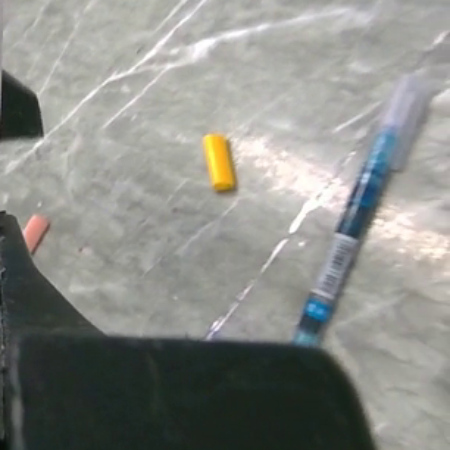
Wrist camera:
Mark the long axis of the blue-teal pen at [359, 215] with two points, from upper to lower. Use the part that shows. [419, 77] and [301, 346]
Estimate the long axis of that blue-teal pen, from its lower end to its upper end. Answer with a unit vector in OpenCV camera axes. x=0.40, y=-0.90, z=0.13
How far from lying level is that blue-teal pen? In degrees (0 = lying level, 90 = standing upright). 2 degrees.
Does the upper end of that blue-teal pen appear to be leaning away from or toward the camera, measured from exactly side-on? Away.
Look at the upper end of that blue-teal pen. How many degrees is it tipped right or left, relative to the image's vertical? 24 degrees right.
